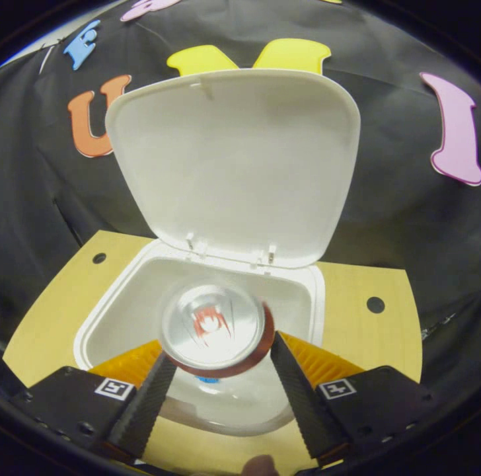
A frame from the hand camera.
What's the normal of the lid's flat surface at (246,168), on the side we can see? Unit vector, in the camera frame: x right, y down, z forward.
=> [-0.24, 0.69, -0.68]
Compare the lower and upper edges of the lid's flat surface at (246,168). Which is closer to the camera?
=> upper
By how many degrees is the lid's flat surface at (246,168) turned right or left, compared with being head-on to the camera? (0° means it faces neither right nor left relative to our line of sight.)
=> 13 degrees left
